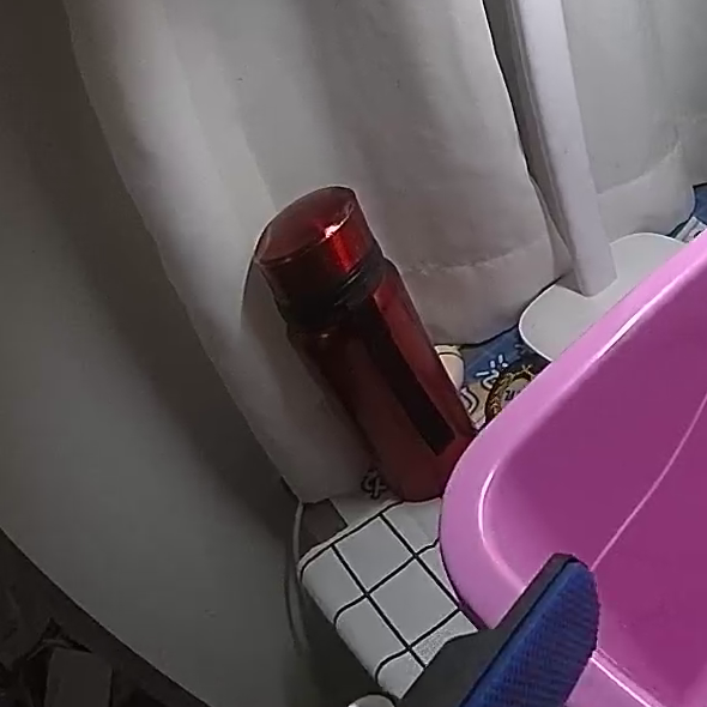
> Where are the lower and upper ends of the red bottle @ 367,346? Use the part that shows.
449,486 and 298,198
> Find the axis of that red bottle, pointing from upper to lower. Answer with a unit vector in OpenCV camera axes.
x=0.46, y=0.77, z=0.44
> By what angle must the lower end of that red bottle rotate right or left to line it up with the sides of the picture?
Turn it 28° left
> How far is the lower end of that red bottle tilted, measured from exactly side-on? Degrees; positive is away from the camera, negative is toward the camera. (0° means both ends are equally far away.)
28
